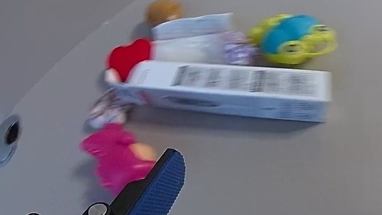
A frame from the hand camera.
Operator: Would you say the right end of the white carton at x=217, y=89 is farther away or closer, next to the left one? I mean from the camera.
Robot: Closer.
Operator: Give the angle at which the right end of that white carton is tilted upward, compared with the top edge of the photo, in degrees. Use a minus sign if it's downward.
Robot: -5
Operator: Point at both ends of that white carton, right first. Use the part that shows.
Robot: x=330, y=99 and x=106, y=79
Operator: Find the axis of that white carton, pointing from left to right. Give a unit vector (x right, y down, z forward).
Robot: x=0.93, y=0.10, z=-0.35
